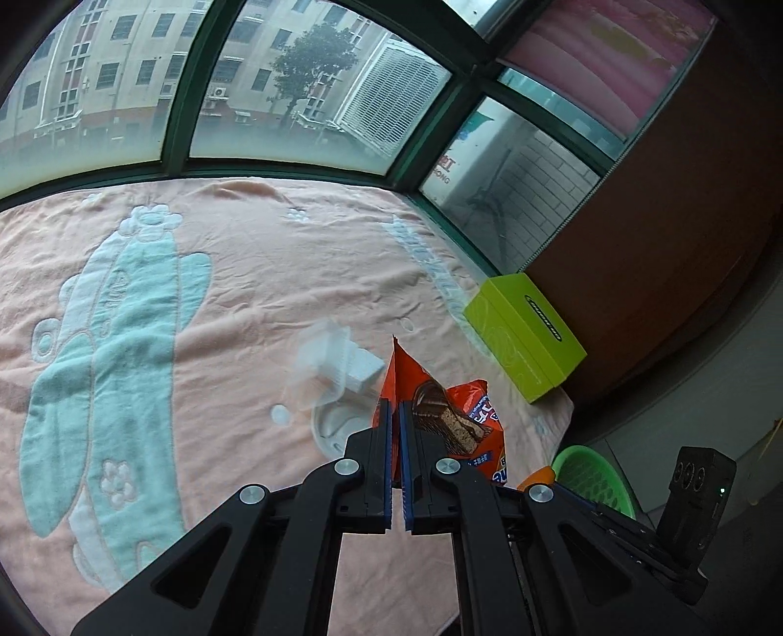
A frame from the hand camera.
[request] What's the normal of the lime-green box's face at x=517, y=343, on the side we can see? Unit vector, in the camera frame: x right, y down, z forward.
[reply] (-0.77, 0.18, -0.62)
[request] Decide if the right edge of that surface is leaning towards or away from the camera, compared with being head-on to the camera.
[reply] Towards the camera
